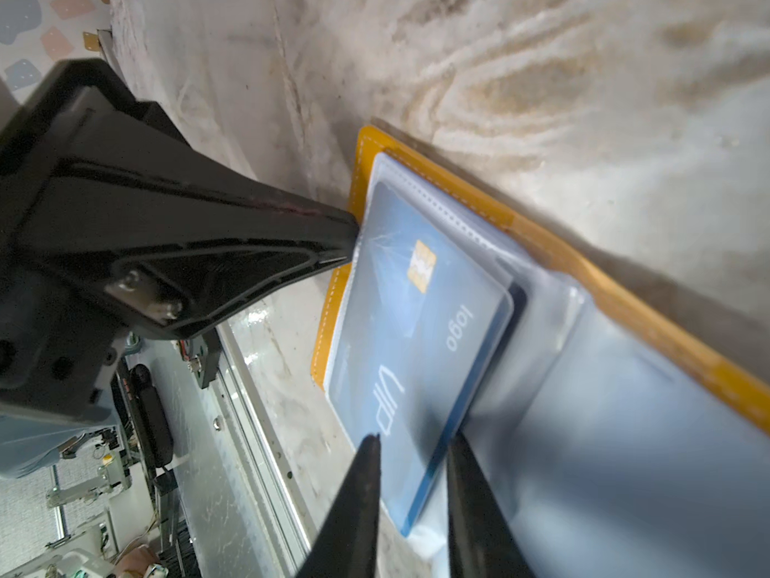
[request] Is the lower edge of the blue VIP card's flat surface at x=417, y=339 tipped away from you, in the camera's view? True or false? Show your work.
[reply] Normal (right, down, forward): [-0.80, 0.11, -0.59]
Result: true
